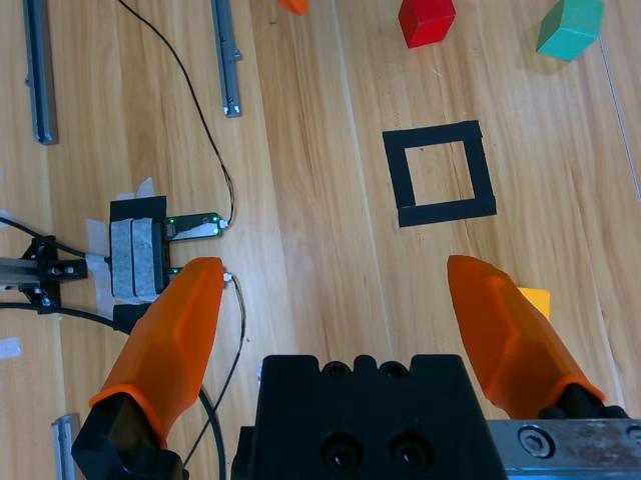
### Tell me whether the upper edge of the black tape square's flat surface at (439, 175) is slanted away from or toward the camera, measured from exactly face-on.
away from the camera

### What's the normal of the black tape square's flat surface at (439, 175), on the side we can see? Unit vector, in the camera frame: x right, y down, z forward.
(0.03, -0.13, -0.99)

